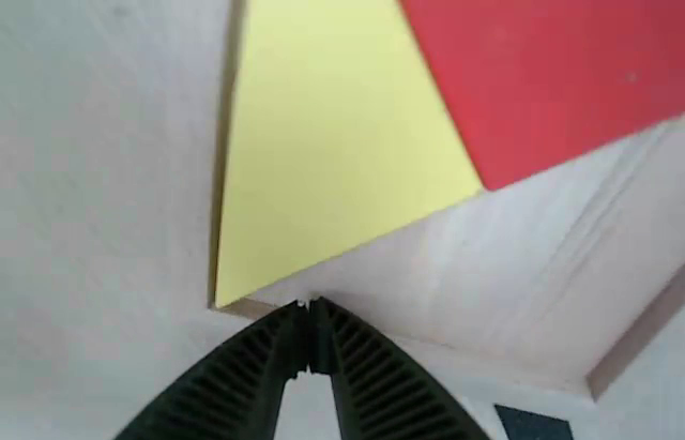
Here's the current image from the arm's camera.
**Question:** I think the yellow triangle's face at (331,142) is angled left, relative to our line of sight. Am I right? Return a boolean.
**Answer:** true

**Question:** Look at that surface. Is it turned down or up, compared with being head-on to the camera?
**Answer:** down

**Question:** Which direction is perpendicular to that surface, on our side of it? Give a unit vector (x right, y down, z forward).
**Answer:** x=-0.12, y=0.54, z=-0.83

